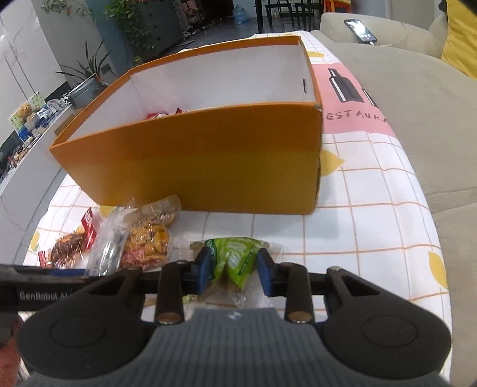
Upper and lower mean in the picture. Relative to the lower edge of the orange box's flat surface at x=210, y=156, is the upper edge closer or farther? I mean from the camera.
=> Closer.
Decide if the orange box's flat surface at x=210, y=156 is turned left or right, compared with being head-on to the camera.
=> Left.
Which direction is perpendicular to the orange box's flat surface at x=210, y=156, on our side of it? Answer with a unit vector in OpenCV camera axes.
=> (-0.17, 0.78, -0.61)
